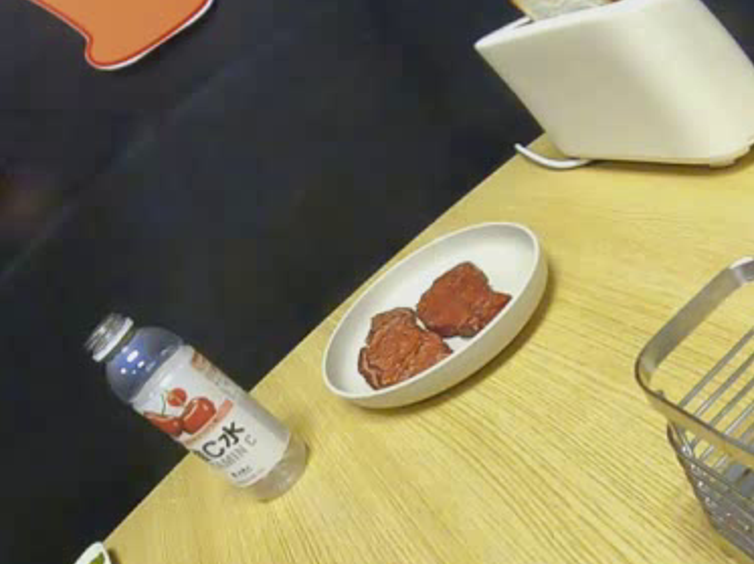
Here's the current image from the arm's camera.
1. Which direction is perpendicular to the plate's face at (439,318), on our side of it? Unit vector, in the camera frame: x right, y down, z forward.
(-0.62, -0.70, -0.36)
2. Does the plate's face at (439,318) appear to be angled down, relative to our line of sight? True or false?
false
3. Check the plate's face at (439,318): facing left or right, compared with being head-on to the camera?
left
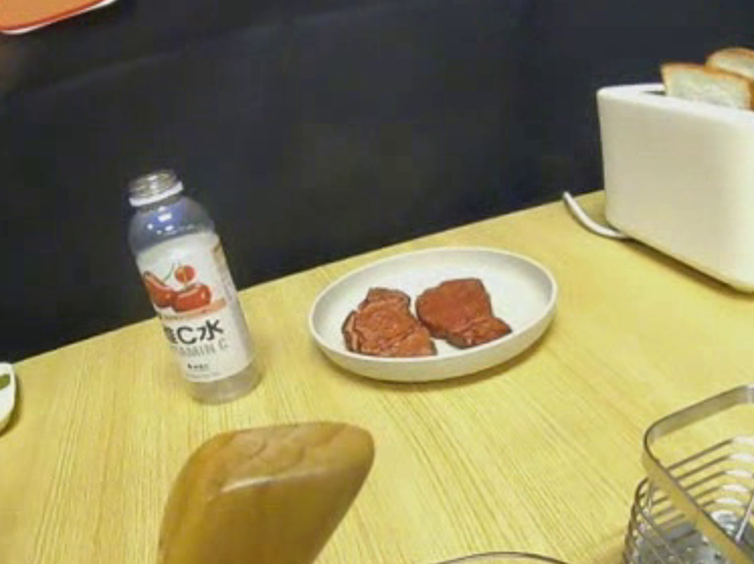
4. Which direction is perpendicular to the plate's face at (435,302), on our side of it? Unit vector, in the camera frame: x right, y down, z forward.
(-0.18, -0.87, -0.46)
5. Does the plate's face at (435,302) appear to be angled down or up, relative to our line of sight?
up
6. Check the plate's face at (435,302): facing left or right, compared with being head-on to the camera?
left
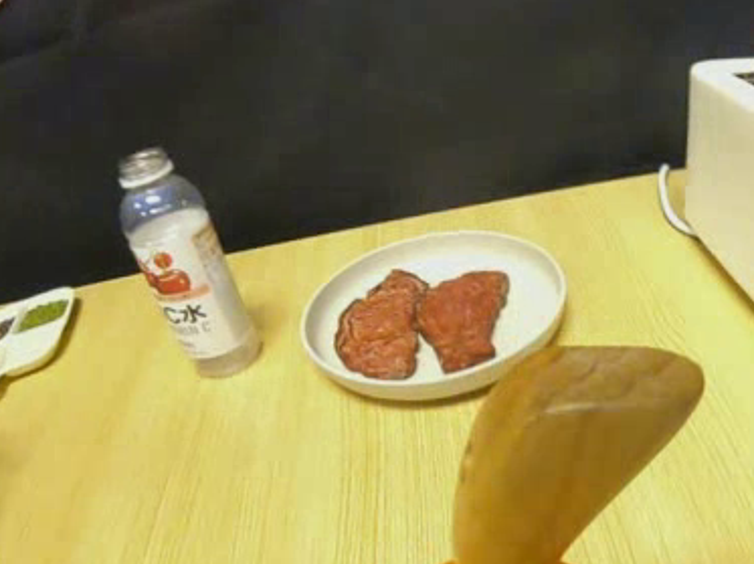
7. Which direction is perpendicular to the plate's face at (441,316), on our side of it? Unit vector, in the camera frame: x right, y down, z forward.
(-0.27, -0.77, -0.58)
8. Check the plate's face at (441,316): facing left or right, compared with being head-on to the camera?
left
